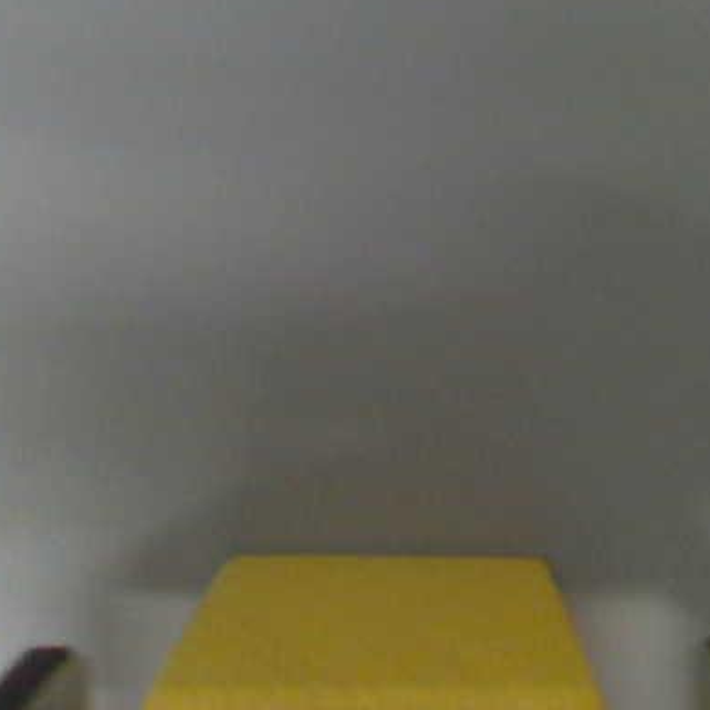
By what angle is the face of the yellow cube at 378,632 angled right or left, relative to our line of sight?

right by 2 deg

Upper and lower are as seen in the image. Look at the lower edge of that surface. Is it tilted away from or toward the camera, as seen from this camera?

toward

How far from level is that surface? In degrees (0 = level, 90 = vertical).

89 deg

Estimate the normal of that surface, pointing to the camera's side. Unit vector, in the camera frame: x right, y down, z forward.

x=0.01, y=-0.99, z=-0.14

